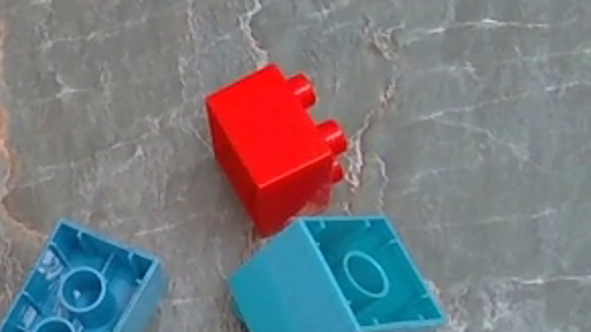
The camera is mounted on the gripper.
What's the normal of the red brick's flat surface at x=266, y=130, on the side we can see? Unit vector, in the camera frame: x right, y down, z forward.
x=-0.01, y=-0.45, z=-0.89

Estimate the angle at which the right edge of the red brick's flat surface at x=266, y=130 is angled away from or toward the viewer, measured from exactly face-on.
3 degrees toward

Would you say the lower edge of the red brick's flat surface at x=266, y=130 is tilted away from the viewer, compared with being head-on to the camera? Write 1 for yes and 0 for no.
0

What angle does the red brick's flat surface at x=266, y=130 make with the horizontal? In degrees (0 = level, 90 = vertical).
1 degree

